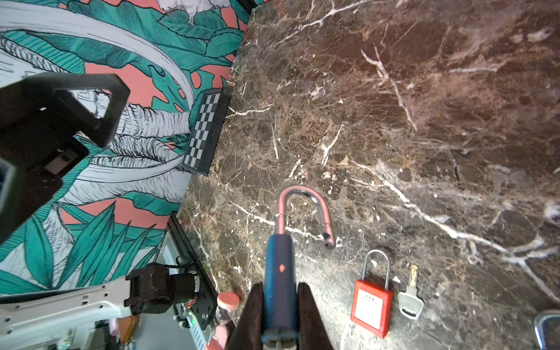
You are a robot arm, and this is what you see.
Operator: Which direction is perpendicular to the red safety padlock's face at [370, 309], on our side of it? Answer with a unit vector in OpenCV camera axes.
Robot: [-0.65, -0.26, -0.71]
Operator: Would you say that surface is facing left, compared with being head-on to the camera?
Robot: yes
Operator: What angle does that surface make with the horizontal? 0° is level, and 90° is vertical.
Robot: 1°
